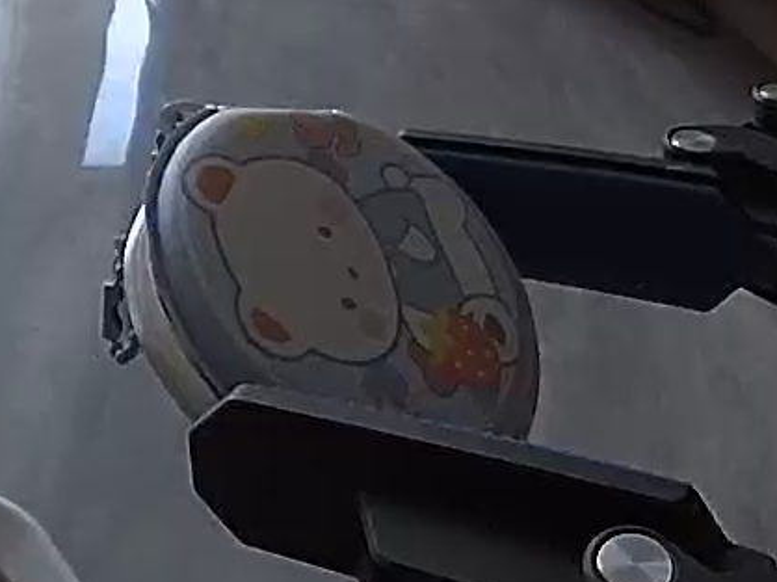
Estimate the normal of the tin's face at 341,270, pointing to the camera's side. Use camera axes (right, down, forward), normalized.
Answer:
x=0.49, y=-0.56, z=-0.67
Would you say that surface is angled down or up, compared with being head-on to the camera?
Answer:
up
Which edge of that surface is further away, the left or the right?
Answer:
right
